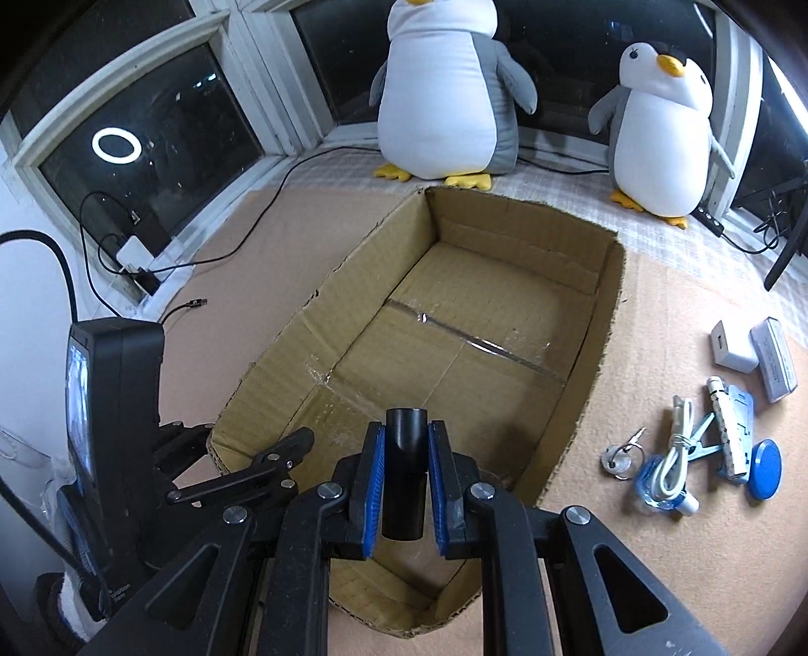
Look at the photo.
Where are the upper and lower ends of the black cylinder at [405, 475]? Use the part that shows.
[407, 408] and [403, 540]
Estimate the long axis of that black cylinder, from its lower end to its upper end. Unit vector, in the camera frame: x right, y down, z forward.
x=0.04, y=-0.94, z=0.34
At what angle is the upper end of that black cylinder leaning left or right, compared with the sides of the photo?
right by 2°
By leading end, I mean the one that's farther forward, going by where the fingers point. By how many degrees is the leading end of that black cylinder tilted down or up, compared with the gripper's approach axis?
up by 60°
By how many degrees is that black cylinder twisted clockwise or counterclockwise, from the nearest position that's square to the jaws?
clockwise by 2°
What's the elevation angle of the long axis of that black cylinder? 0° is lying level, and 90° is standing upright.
14°
